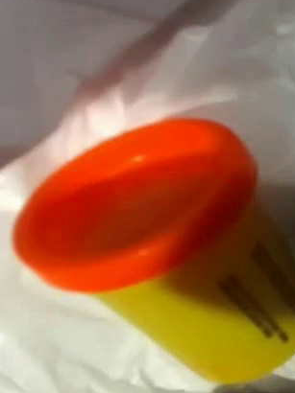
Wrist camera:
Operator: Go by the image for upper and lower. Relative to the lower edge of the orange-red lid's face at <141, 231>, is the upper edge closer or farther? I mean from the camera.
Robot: farther
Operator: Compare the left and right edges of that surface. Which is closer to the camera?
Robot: the right edge
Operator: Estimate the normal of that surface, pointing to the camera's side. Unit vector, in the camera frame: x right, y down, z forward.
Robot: [-0.43, -0.65, -0.63]
